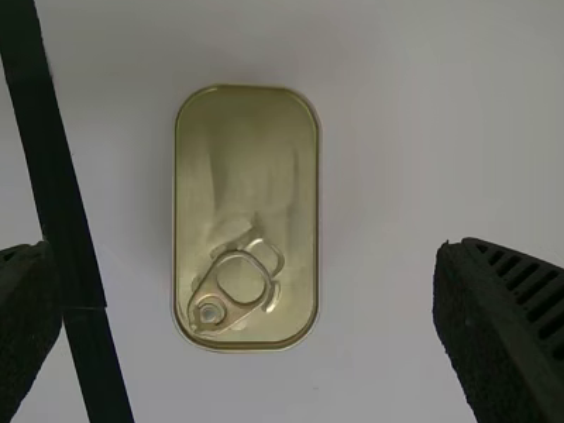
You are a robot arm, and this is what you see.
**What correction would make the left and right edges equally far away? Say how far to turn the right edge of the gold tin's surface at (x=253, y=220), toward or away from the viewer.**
turn it 3° toward the viewer

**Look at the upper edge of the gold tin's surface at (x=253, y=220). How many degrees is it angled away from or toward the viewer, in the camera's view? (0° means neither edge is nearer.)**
1° toward the viewer

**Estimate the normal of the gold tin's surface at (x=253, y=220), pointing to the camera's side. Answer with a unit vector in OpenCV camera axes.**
(0.10, 0.00, -0.99)

